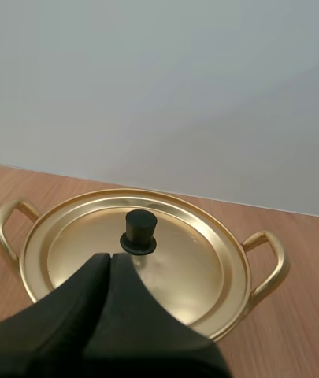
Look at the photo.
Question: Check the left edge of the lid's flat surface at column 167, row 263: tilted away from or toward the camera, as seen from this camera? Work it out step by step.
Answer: Normal (right, down, forward): [0.10, -0.86, -0.50]
Result: toward

